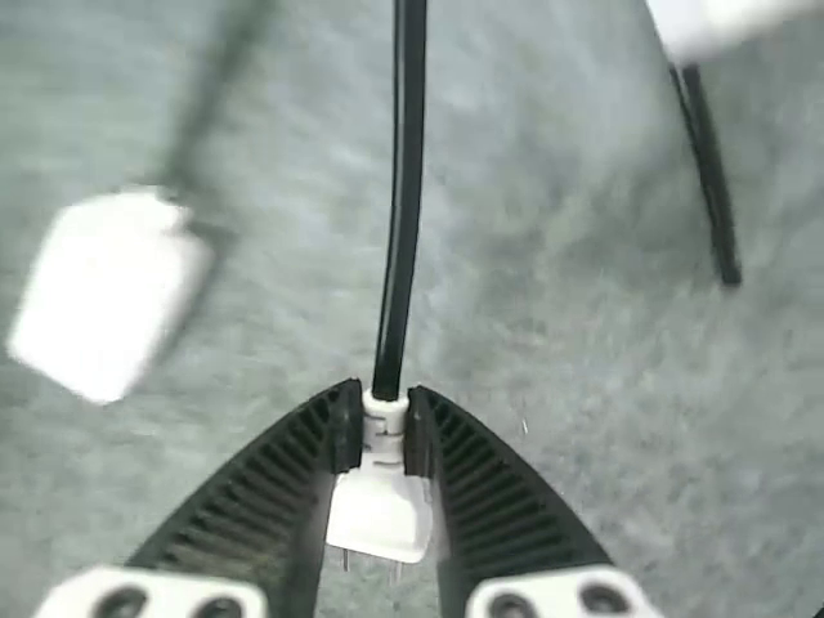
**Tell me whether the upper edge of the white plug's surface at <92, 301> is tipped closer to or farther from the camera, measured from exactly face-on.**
Closer to the camera.

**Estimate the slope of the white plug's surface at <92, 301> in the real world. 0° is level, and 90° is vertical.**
3 degrees.

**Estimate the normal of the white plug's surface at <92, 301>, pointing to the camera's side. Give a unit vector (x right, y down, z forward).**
(0.01, 0.34, -0.94)

